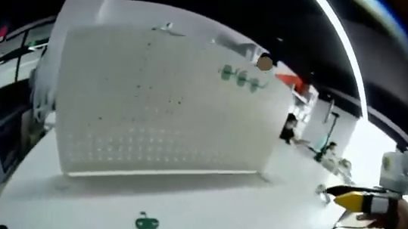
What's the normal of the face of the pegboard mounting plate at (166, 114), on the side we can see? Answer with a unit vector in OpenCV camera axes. x=0.43, y=0.25, z=-0.86
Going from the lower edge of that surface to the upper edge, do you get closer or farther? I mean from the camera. closer
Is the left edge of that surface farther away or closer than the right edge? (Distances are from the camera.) closer
